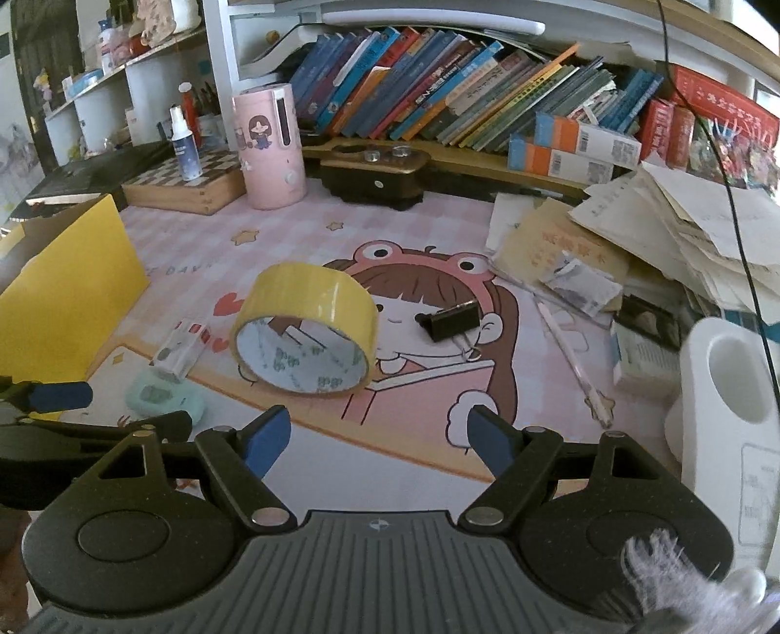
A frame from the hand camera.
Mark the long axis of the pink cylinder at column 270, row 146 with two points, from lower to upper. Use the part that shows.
column 278, row 208 and column 263, row 85
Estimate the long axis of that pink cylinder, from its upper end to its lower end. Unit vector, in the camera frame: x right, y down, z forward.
(-0.02, 0.75, 0.66)
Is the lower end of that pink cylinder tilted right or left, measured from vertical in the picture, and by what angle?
7 deg right
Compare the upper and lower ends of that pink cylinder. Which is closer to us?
Upper
